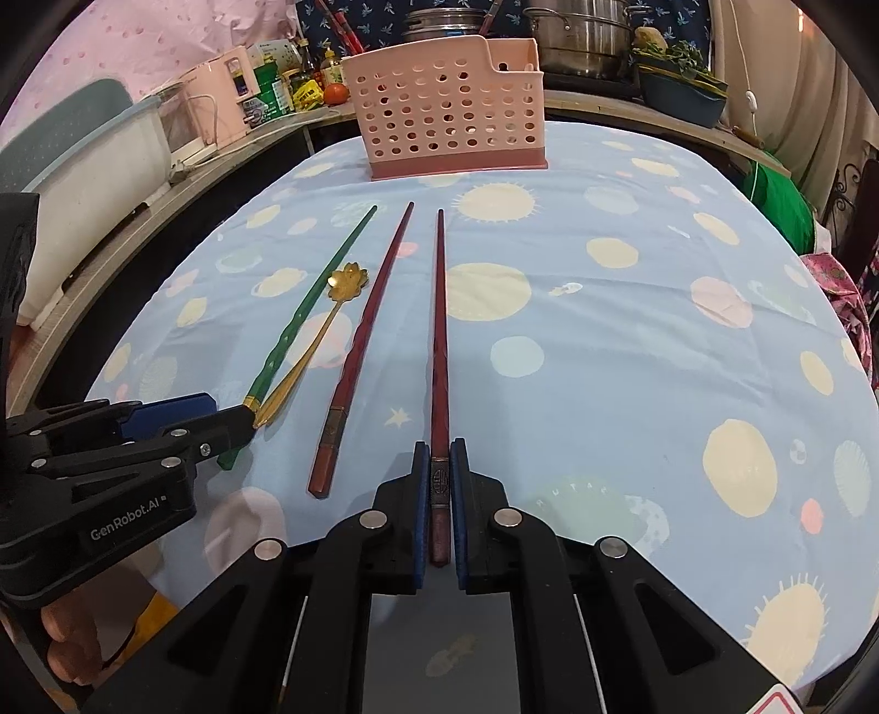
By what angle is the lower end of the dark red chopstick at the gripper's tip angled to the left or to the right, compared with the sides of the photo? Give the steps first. Ends: lower (x=440, y=566); upper (x=440, y=209)
Result: 0°
